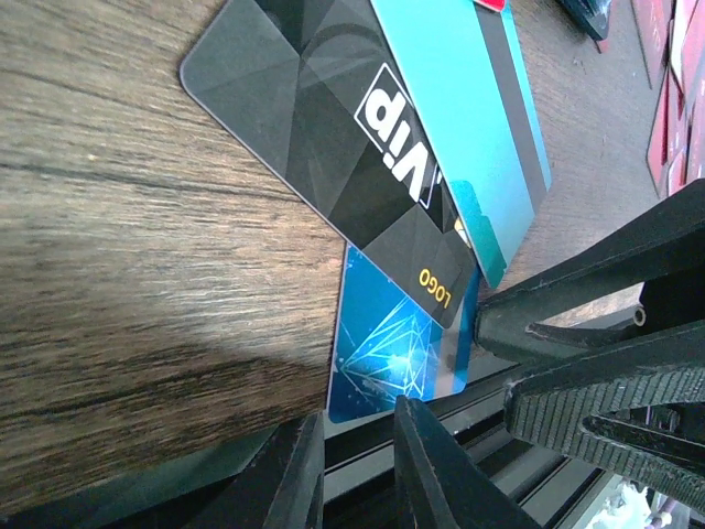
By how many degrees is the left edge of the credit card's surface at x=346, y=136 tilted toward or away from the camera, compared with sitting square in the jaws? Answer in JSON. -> {"direction": "toward", "degrees": 45}
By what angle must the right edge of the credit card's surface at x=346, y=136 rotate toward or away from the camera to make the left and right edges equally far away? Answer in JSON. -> {"turn": "toward", "degrees": 43}
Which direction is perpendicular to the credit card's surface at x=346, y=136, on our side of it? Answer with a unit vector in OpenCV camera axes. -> (0.69, 0.11, -0.71)
